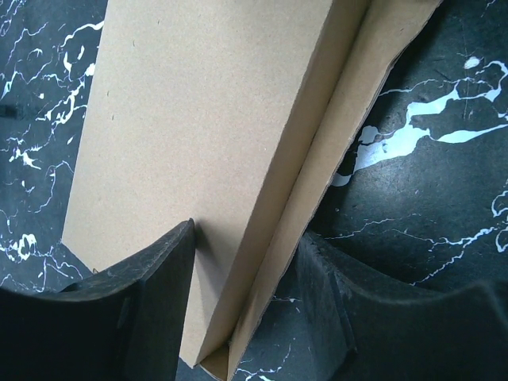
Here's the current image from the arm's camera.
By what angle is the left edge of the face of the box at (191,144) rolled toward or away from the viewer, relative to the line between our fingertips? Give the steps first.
Normal (right, down, forward): x=-0.52, y=0.06, z=-0.85
Line between the fingertips: x=1.00, y=0.00, z=0.01
Result: 32 degrees away
